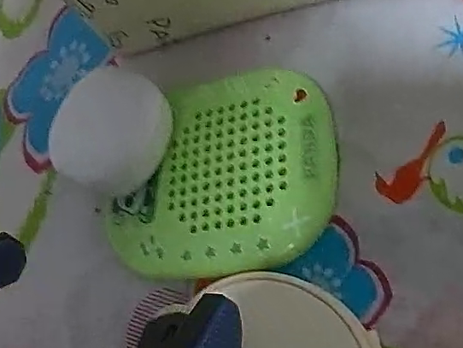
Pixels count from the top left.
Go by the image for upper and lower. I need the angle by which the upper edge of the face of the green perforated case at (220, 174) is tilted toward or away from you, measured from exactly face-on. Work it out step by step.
Normal (right, down, forward): x=-0.46, y=-0.36, z=-0.81
Result: away by 24°
